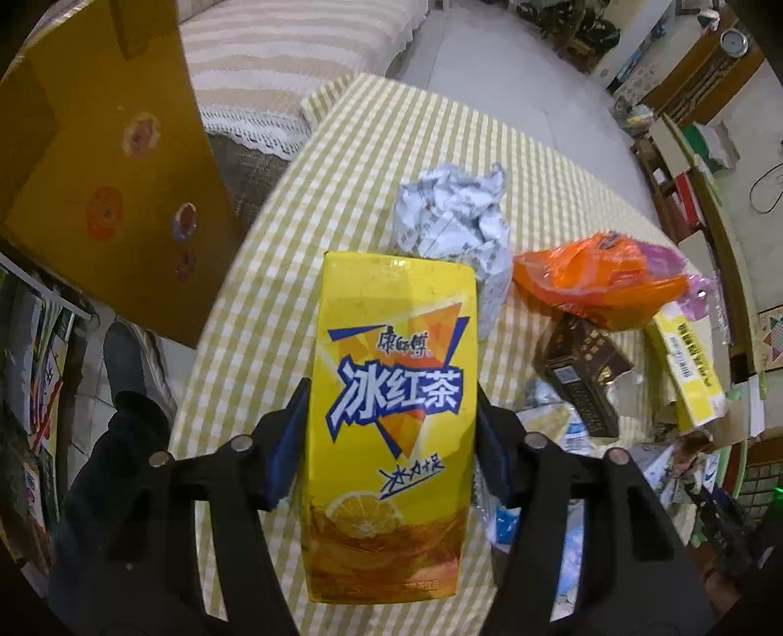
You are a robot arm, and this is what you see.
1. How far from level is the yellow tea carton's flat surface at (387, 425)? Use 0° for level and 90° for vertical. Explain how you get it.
Normal (right, down, forward): x=0.17, y=-0.22, z=-0.96
Up: x=0.20, y=-0.28, z=-0.94
Result: 4°
